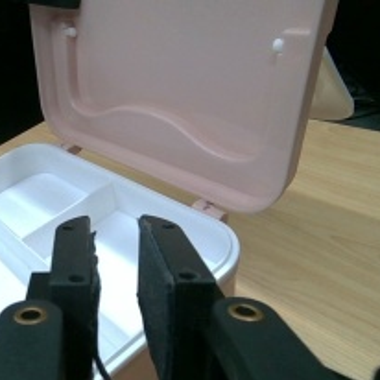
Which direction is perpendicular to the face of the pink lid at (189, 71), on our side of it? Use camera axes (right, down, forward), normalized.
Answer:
[-0.63, 0.32, -0.71]
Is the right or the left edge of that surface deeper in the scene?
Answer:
left
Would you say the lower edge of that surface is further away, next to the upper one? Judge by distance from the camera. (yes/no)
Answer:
yes
